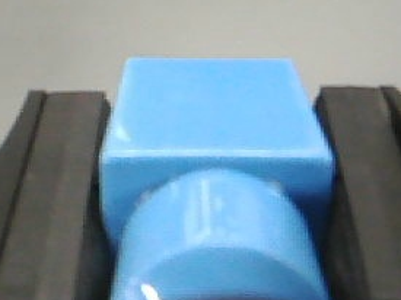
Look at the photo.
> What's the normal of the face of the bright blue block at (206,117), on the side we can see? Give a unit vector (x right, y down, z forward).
(0.08, -0.76, -0.64)
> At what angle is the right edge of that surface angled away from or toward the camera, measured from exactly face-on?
8 degrees away.
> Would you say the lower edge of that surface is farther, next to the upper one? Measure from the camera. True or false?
False.
